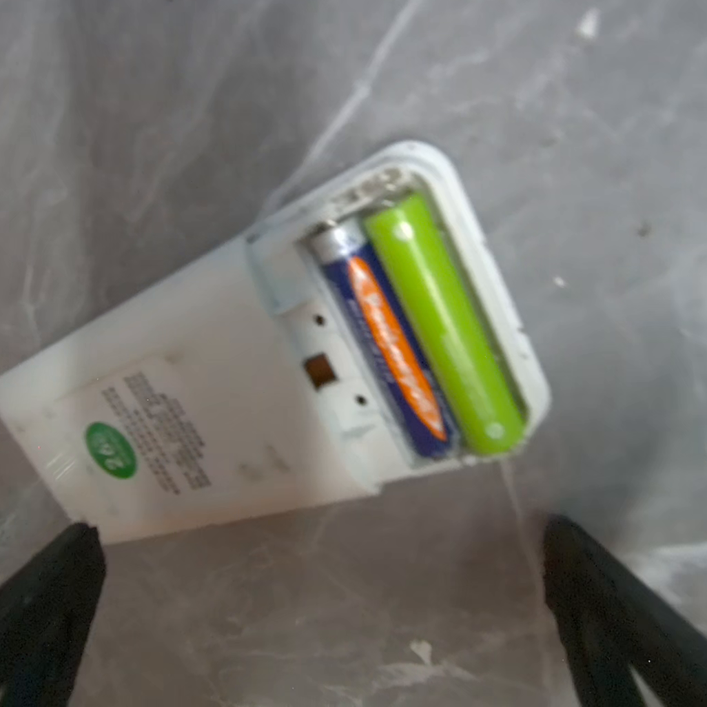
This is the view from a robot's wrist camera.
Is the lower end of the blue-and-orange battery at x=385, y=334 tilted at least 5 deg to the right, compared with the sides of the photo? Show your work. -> Ends: lower x=443, y=456; upper x=330, y=221
Result: Yep
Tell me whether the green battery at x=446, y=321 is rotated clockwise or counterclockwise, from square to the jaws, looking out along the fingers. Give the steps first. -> Ends: upper x=394, y=201; lower x=503, y=452
Axis, lower to upper (right, down, forward): [-0.44, -0.83, -0.35]
Fingers: [-0.07, -0.56, 0.82]
Result: CCW
